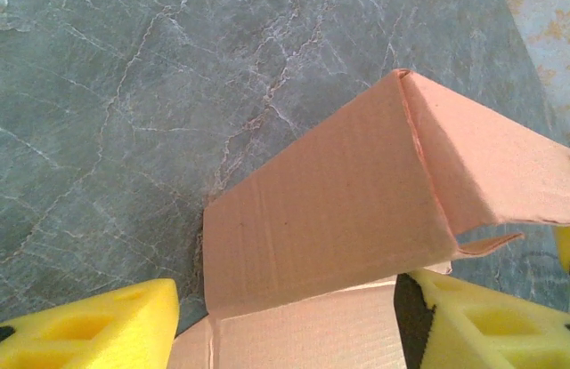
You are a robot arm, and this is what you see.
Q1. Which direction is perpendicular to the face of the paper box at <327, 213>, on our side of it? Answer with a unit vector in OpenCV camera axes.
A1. (-0.79, -0.10, -0.60)

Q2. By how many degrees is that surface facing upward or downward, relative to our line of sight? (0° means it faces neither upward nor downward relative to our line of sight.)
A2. 4 degrees upward

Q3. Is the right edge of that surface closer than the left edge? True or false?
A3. true

